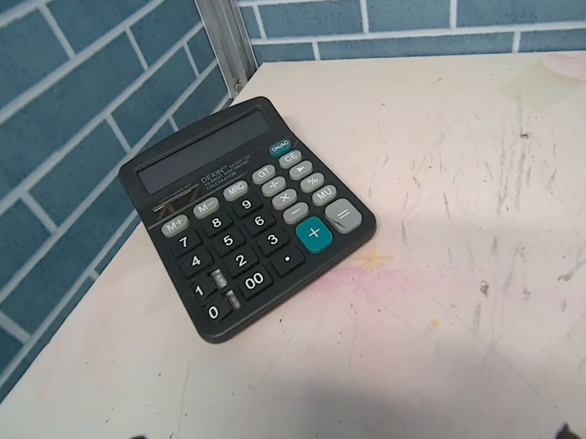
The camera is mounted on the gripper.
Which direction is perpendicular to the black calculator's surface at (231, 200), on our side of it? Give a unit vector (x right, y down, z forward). [-0.16, -0.60, -0.79]
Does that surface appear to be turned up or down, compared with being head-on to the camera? Up
